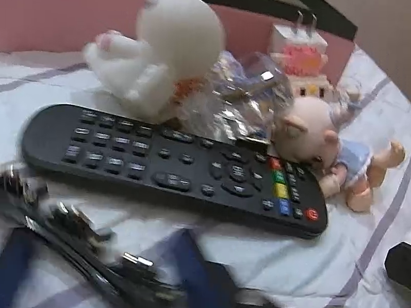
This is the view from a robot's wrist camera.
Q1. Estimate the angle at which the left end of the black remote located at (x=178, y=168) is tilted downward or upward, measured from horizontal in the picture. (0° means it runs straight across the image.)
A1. Up by 15°

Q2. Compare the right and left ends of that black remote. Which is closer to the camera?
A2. Left

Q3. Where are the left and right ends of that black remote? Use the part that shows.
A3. (x=23, y=127) and (x=330, y=210)

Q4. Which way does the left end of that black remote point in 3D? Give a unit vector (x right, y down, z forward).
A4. (-0.95, -0.26, -0.20)

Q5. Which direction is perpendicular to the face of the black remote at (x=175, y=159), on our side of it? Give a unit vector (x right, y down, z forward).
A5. (0.32, -0.68, -0.65)

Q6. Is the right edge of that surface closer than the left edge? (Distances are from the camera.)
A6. No

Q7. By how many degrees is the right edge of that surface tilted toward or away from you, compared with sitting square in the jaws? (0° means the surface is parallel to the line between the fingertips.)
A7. Away by 4°

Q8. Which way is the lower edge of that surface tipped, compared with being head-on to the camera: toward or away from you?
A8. Toward

